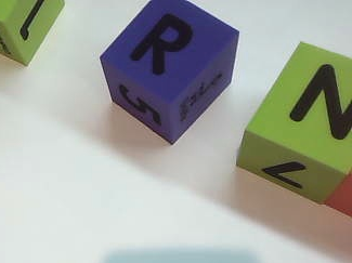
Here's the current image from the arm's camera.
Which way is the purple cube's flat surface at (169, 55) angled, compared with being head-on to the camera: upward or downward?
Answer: upward
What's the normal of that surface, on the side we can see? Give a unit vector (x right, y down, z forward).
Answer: x=-0.04, y=-0.39, z=-0.92
